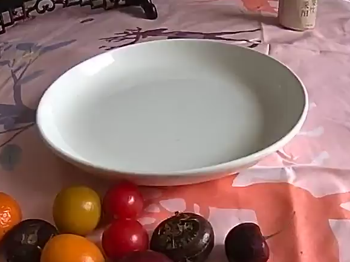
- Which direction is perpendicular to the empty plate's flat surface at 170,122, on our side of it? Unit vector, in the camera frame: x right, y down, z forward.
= [-0.06, -0.81, -0.59]
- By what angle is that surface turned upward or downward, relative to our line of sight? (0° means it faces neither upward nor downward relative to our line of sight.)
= Upward by 55°
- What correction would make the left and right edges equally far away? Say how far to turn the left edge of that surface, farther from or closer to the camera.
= Turn it closer to the camera by 7°
